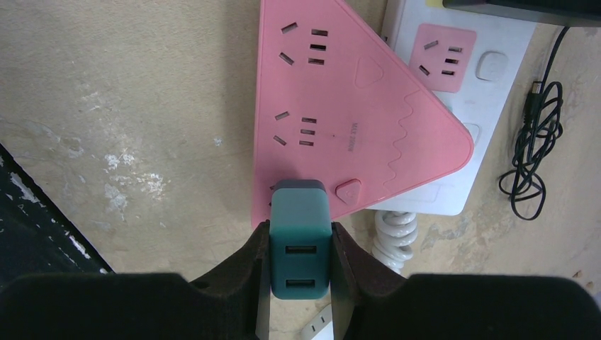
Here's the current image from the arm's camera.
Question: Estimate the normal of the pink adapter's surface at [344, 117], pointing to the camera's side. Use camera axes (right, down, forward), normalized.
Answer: [-0.07, 0.38, -0.92]

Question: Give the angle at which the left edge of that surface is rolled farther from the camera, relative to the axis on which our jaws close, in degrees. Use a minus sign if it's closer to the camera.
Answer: 3

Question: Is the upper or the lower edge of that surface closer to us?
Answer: the upper edge

